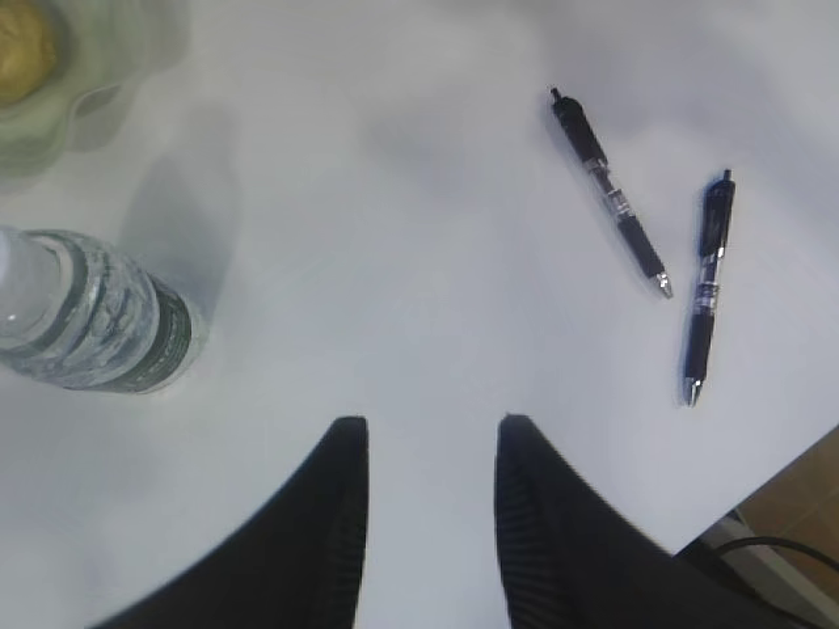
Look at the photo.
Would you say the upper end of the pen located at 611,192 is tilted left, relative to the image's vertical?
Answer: Yes.
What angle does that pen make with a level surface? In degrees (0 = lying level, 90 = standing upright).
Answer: 0°.
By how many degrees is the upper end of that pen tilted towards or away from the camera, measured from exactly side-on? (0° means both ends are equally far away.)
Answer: Away from the camera by 8°.
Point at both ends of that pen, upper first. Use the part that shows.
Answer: 555,86 and 667,298
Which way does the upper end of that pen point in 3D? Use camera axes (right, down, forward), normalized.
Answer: (-0.42, -0.90, 0.10)
